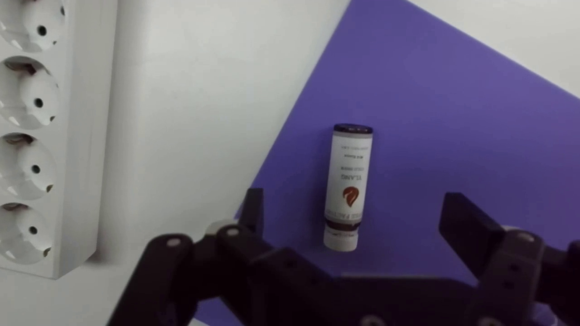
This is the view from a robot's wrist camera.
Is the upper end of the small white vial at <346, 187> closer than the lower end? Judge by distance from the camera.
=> yes
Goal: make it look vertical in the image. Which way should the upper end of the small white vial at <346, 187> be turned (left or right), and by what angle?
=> turn it 6 degrees left
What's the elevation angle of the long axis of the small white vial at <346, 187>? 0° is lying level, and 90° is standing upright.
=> 1 degree
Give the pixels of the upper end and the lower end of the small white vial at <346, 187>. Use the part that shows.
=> <353, 123> and <338, 251>
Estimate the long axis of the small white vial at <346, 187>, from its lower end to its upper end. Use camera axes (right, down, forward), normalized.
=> (0.07, -0.97, -0.22)
